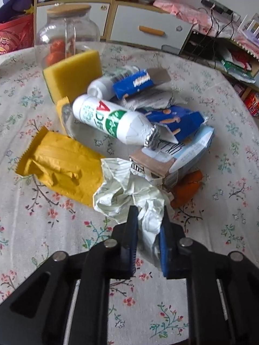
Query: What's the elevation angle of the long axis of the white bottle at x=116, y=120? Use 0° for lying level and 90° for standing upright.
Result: 12 deg
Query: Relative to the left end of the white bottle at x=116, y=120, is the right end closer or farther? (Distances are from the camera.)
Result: Closer
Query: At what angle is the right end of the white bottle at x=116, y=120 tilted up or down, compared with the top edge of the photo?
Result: 25 deg down
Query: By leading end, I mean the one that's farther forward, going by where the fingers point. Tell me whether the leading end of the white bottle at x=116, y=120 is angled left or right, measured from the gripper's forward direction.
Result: Left
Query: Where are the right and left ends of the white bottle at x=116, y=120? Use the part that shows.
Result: x=158, y=141 and x=74, y=101
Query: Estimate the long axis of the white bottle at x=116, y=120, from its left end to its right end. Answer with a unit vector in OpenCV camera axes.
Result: [0.82, 0.49, -0.29]
